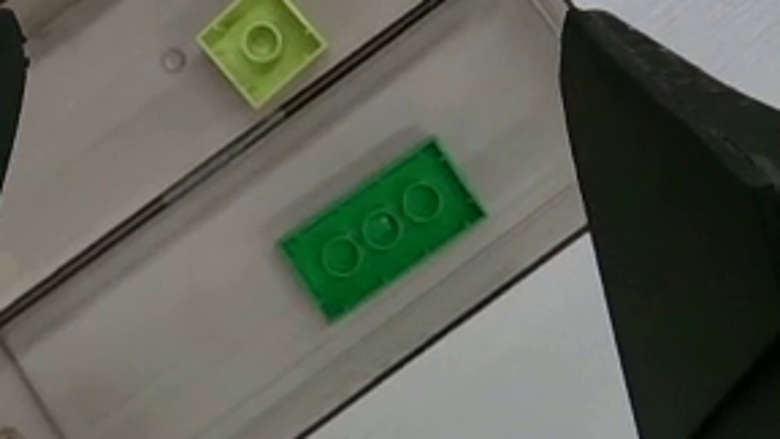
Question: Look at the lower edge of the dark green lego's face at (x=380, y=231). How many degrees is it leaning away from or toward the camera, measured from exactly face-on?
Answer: 4° away.

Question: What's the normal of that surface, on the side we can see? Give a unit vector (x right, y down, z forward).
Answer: [0.01, 0.06, -1.00]

